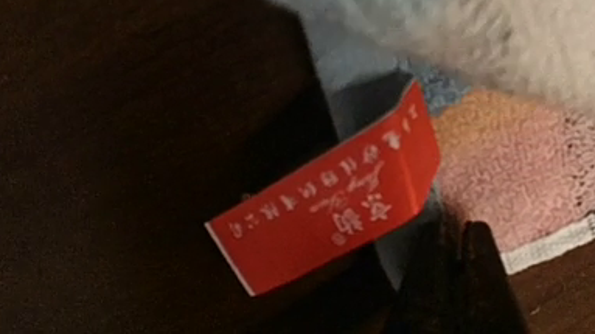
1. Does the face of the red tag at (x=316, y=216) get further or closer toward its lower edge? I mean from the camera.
further
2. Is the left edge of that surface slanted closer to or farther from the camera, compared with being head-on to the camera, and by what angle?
farther from the camera by 2 deg
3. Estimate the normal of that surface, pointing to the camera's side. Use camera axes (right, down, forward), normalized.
(-0.07, 0.47, -0.88)
